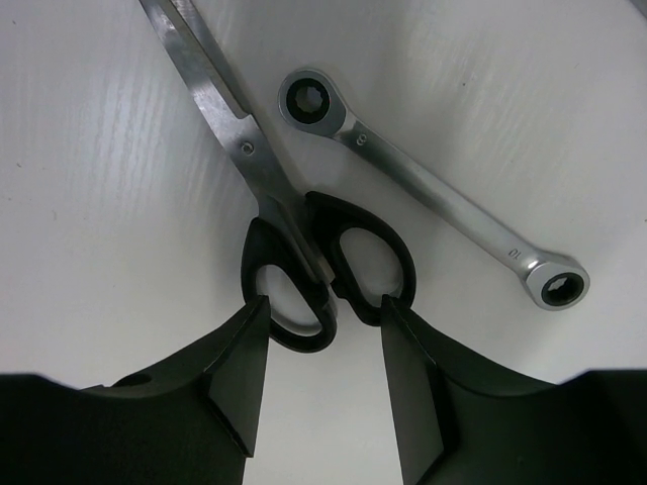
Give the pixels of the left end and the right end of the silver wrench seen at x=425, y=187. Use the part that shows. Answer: x=282, y=83 and x=578, y=301
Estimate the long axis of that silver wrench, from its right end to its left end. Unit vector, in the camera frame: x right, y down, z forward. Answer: [-0.82, -0.52, -0.24]
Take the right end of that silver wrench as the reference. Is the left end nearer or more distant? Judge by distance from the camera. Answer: Nearer
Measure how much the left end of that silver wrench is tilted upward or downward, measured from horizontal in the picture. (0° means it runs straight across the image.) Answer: Up by 36 degrees
